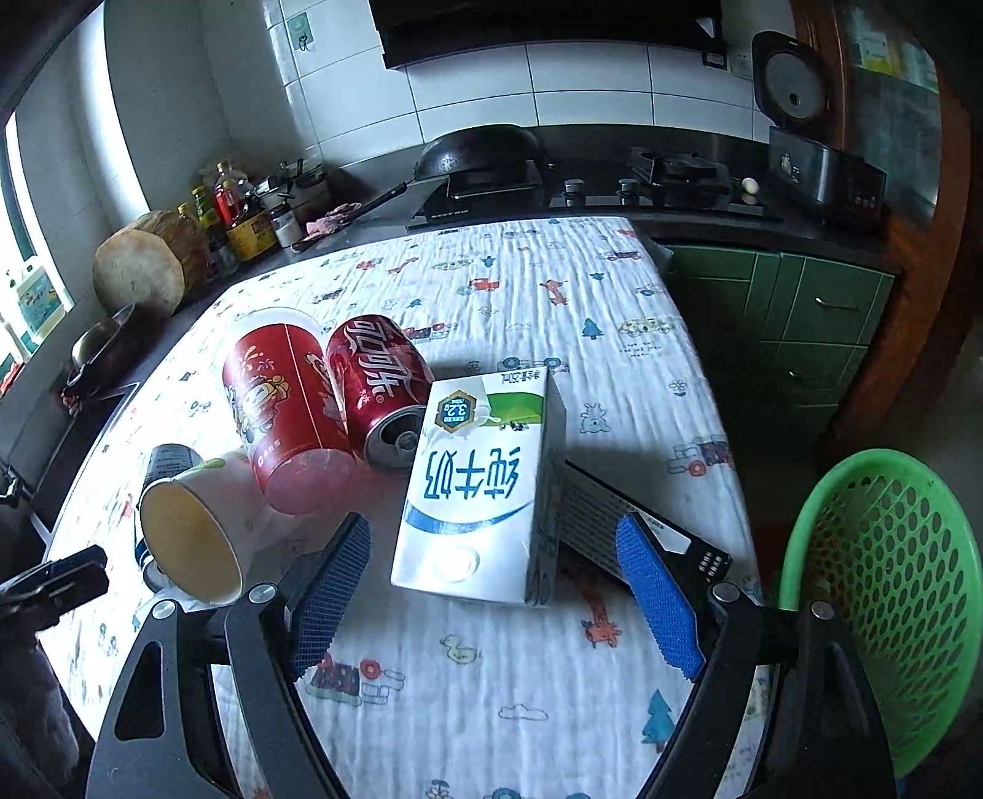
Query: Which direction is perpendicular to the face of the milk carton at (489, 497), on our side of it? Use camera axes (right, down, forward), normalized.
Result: x=-0.39, y=-0.53, z=-0.75
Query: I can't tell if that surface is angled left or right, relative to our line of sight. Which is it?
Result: Left.
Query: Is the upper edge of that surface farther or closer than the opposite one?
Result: Farther.
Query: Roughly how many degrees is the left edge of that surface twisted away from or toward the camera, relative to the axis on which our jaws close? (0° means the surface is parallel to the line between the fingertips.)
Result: 23° away.
